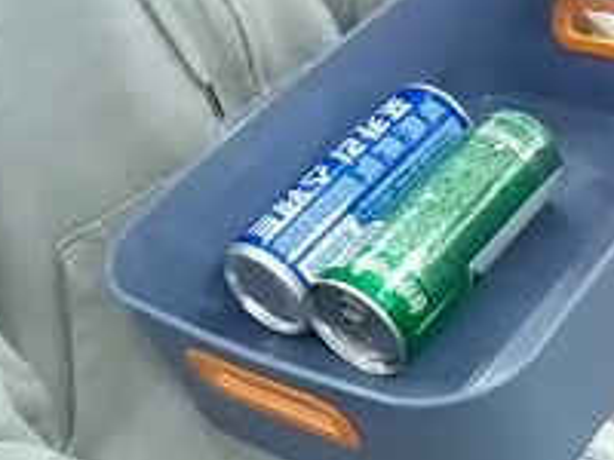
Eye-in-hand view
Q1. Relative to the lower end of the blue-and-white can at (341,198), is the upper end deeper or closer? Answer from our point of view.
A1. Deeper

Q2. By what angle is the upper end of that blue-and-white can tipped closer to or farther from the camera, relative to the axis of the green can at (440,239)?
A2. 2 degrees farther

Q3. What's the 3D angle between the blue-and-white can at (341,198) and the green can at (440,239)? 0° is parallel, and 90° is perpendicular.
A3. 2 degrees

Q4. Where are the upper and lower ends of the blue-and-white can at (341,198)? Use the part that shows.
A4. (448,95) and (239,305)

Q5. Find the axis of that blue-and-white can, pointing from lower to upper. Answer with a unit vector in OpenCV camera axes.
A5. x=0.59, y=-0.62, z=0.51

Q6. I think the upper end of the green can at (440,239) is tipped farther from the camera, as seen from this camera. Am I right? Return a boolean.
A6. True

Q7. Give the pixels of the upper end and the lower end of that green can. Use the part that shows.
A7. (545,127) and (338,354)

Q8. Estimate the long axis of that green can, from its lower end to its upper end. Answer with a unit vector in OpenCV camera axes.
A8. x=0.60, y=-0.64, z=0.48

